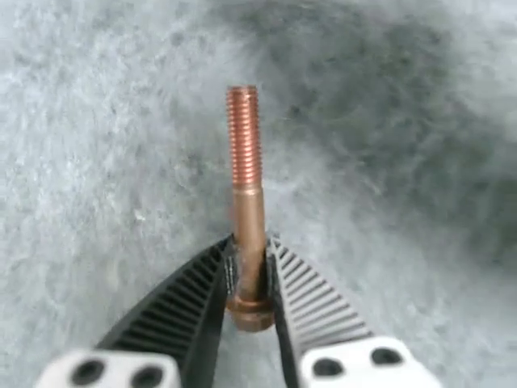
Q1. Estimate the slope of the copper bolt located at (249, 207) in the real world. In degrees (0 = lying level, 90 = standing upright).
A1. 4°

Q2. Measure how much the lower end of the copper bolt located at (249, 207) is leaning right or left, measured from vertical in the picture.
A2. 2° right

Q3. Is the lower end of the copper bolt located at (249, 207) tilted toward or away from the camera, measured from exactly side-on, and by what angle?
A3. 8° away from the camera

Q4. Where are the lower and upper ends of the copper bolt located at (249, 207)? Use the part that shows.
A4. (253, 331) and (244, 86)

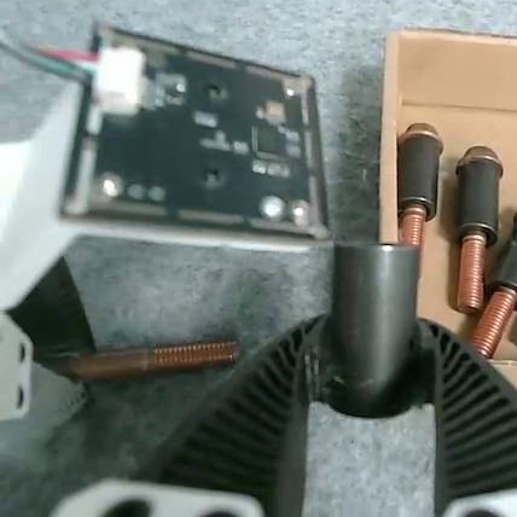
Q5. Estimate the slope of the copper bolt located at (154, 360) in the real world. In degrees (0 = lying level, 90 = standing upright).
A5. 5°

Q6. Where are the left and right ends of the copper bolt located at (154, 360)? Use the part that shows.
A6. (59, 372) and (238, 350)

